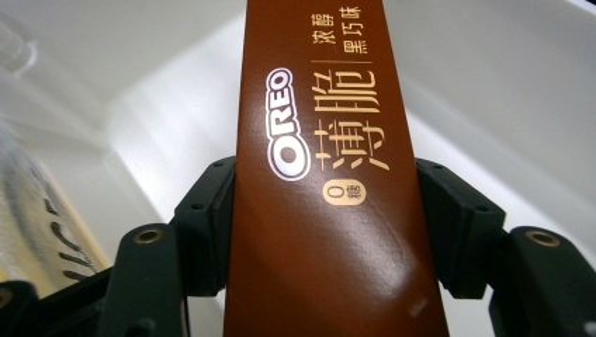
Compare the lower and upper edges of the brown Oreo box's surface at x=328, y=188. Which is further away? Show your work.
Normal (right, down, forward): x=0.01, y=-0.40, z=-0.92
Result: Upper.
